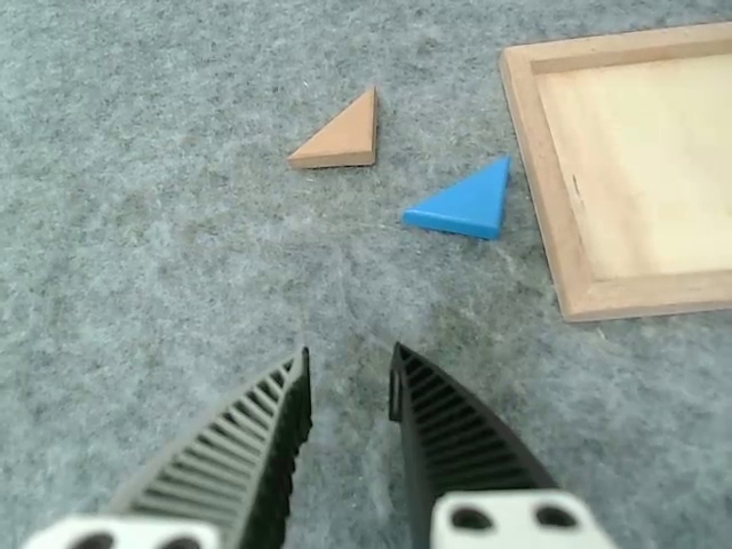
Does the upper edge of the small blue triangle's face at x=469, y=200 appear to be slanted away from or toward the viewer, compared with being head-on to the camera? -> away
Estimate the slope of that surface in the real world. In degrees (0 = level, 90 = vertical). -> 1 degree
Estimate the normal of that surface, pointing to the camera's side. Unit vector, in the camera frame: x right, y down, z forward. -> (-0.09, -0.45, -0.89)
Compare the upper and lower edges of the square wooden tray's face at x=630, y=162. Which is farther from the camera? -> upper
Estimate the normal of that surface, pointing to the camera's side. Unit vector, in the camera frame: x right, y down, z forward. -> (-0.08, -0.44, -0.90)
